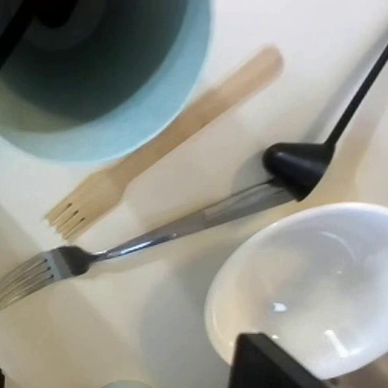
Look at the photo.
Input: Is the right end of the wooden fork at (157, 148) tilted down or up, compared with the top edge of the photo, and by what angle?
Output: 38° up
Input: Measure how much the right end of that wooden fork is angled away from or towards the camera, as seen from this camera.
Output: 3° towards the camera
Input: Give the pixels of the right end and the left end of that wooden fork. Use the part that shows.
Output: (279, 52) and (53, 228)
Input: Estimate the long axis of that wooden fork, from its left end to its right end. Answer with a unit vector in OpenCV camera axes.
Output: (0.80, -0.60, -0.04)
